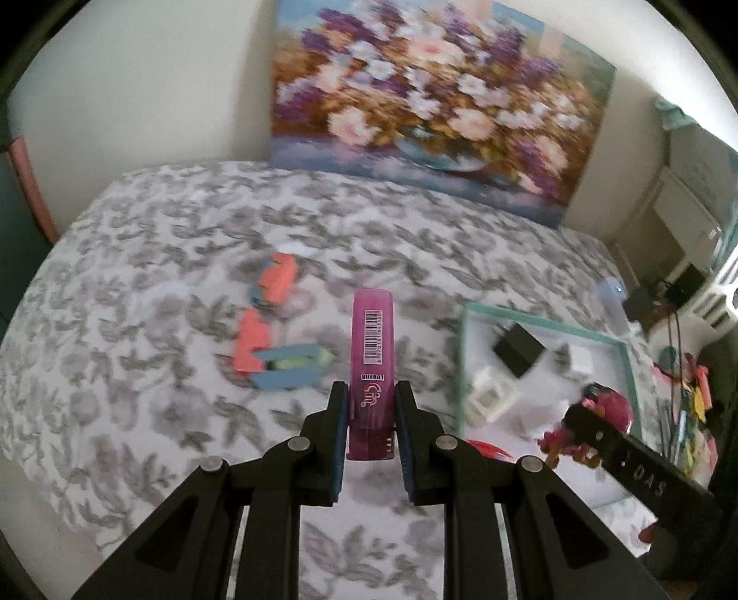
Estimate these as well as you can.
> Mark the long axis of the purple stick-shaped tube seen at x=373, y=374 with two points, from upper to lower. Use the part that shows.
x=374, y=288 and x=371, y=460
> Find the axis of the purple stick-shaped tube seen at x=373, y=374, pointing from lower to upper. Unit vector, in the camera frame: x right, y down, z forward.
x=0.02, y=-0.88, z=0.47
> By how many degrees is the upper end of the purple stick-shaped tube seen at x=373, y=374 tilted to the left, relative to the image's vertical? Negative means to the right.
-1
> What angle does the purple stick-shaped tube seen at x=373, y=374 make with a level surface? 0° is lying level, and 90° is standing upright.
8°
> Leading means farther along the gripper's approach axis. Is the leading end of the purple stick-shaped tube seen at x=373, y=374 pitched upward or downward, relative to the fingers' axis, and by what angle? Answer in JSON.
{"direction": "up", "degrees": 50}
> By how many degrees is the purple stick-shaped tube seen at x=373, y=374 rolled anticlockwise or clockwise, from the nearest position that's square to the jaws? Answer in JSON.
{"direction": "clockwise", "degrees": 2}
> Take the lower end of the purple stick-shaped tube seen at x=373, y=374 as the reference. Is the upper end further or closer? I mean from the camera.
further
